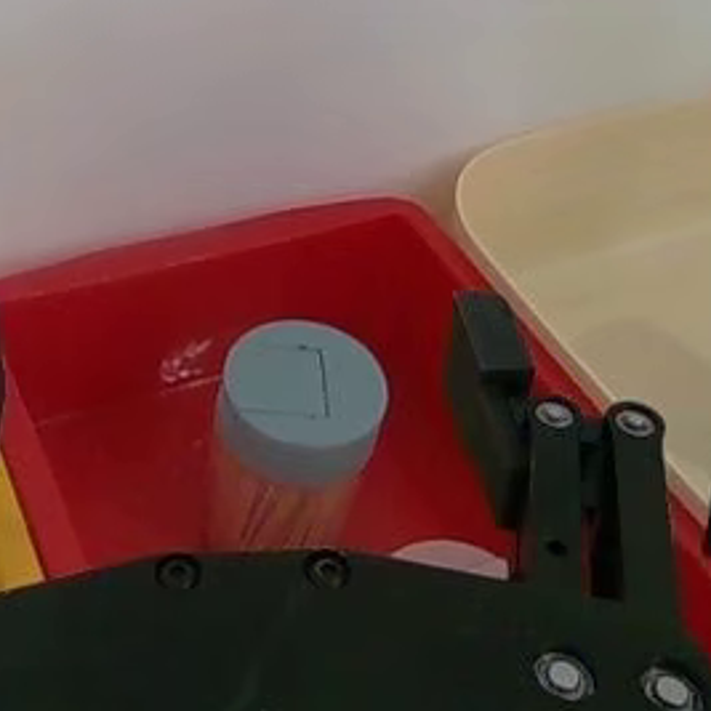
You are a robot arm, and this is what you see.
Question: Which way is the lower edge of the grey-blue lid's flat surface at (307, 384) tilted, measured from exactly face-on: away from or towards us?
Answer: towards

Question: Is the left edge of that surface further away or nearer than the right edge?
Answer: nearer

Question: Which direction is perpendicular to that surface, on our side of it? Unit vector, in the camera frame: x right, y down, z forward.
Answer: (0.17, -0.65, -0.74)

